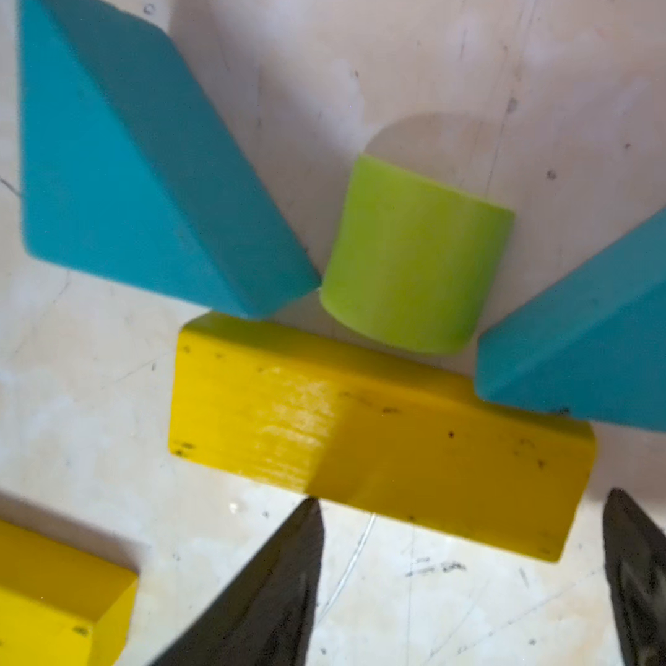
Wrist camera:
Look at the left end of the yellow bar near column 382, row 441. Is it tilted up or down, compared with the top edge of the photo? up
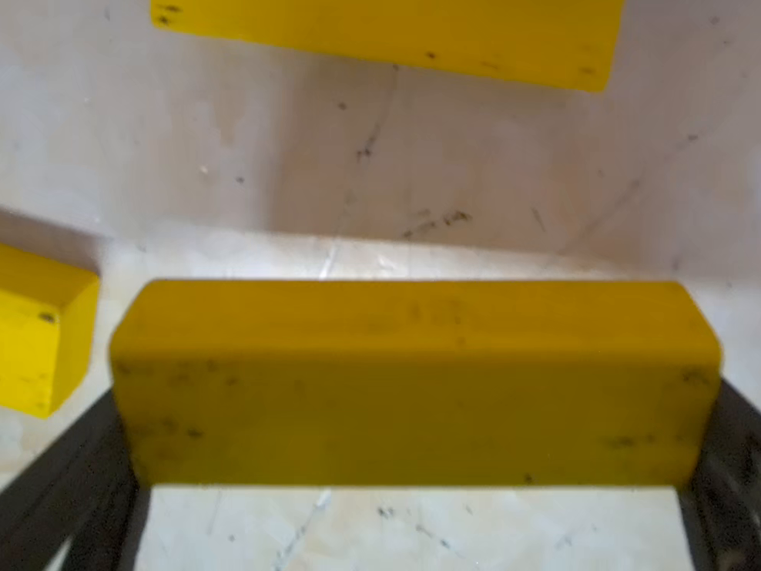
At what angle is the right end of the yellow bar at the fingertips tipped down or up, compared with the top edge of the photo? down by 1 degree
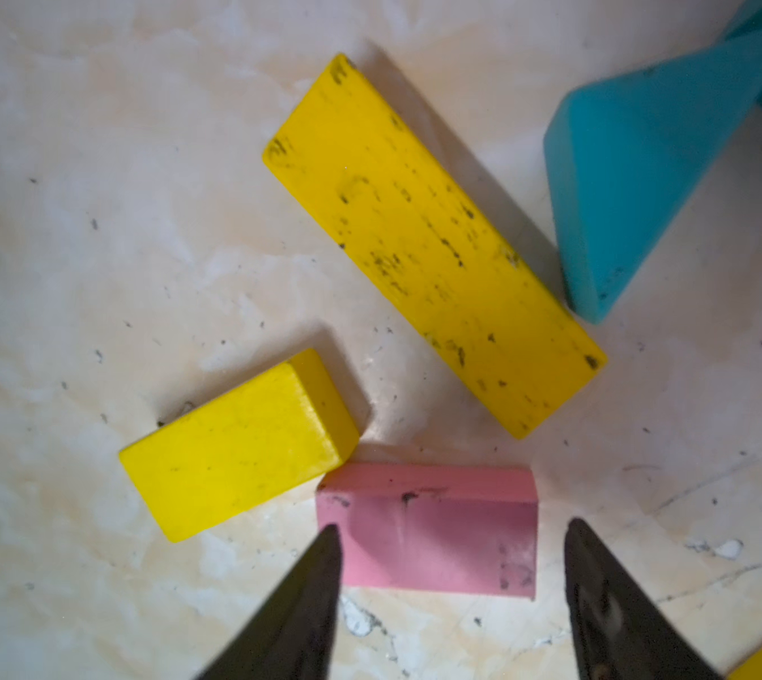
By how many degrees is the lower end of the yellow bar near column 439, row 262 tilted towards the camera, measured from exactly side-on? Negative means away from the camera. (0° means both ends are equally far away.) 4
